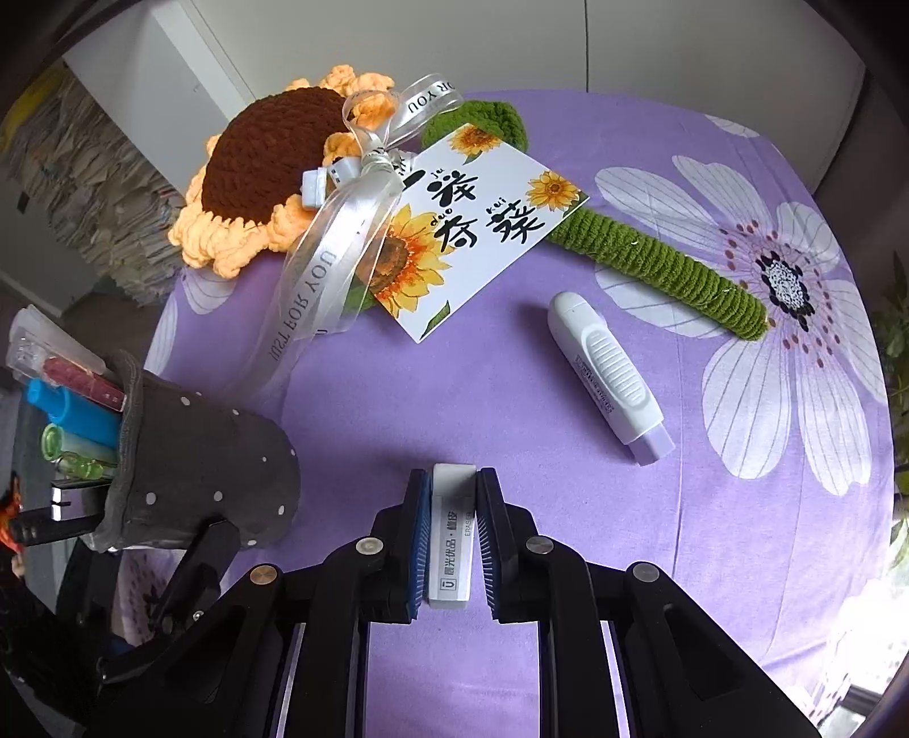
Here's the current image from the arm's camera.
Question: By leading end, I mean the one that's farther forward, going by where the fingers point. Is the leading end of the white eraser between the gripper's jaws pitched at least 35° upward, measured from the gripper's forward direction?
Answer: Yes

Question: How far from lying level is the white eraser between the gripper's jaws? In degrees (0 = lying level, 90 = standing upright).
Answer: 1°

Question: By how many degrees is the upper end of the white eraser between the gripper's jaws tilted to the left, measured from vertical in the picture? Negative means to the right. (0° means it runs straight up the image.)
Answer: -2

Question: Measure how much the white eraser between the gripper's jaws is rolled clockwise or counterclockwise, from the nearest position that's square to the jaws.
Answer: 2° clockwise

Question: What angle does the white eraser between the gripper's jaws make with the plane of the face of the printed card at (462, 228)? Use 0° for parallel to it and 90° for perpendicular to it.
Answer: 11°

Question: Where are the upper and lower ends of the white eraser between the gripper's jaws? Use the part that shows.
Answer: (454, 464) and (450, 608)

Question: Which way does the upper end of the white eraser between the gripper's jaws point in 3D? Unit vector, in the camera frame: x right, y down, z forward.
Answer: (0.02, -0.93, 0.38)

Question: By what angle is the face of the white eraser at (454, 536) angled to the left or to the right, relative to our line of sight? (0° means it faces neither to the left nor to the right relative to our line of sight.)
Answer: 2° to the right

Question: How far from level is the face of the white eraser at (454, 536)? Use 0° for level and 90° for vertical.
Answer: 13°

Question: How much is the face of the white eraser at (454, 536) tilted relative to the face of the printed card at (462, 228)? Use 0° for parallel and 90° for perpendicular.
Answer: 16°

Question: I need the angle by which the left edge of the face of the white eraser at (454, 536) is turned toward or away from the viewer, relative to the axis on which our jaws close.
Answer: 1° toward the viewer

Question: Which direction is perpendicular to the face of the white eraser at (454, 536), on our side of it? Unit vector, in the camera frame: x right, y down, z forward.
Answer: (0.03, -0.38, -0.92)

